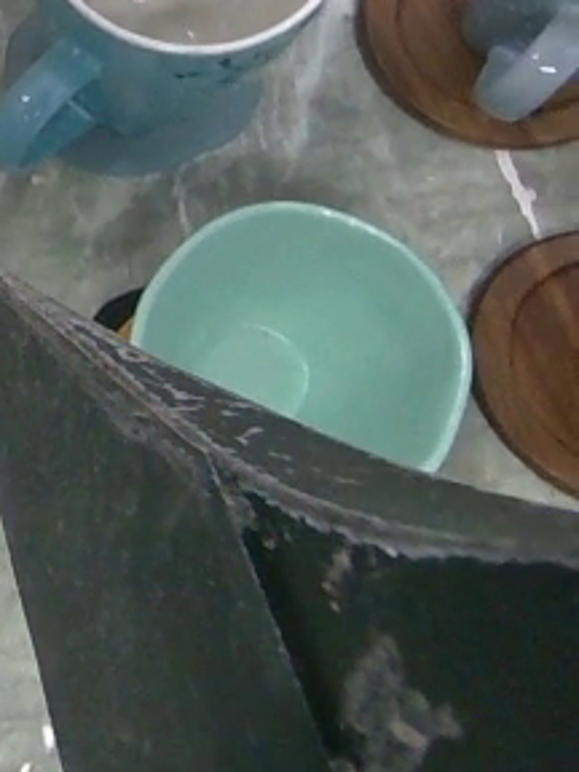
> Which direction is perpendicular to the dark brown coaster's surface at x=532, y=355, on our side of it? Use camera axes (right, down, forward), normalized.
x=0.31, y=-0.11, z=-0.94
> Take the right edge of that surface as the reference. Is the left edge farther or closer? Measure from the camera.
Closer.
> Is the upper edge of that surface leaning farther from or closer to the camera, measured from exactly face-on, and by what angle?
9 degrees farther from the camera.
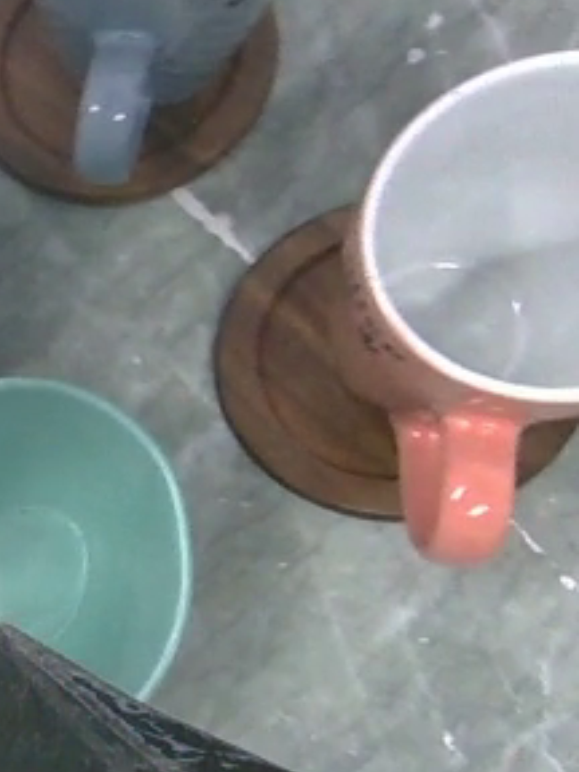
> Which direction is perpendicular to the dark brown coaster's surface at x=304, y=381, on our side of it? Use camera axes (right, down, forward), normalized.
x=0.16, y=-0.22, z=-0.96
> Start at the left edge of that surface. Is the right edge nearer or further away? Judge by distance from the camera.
Further away.
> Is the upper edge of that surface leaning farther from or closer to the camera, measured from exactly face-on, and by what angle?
13 degrees farther from the camera.
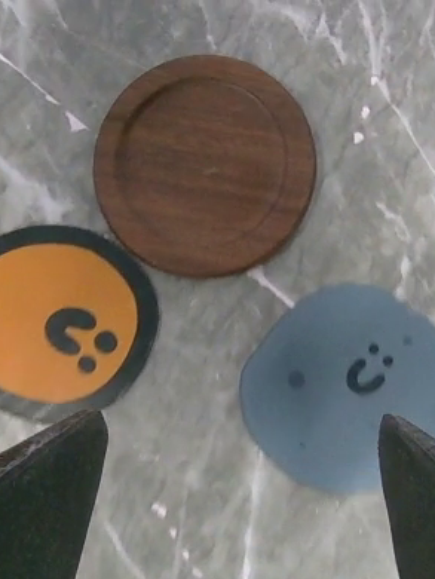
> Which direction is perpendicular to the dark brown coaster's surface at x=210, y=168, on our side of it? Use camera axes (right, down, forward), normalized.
x=-0.12, y=-0.11, z=-0.99
